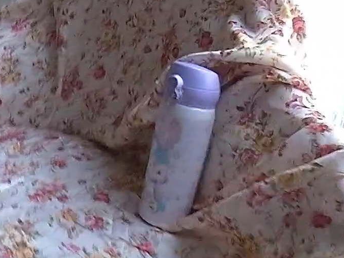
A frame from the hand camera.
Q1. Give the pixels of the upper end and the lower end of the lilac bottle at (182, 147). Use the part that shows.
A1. (200, 64) and (160, 229)

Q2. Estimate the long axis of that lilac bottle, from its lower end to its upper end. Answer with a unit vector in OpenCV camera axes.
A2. x=0.22, y=-0.94, z=-0.28

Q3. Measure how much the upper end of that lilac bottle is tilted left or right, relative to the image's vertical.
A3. 14 degrees right

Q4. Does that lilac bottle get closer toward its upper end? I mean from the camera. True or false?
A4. true

